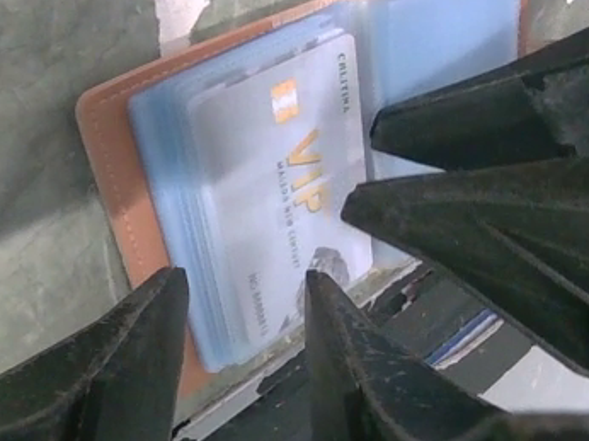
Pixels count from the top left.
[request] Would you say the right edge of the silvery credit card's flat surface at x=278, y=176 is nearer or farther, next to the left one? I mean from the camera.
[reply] Farther
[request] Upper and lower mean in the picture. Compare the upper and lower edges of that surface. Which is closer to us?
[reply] The upper edge
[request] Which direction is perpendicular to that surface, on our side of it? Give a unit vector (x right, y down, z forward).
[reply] [0.60, 0.38, -0.70]
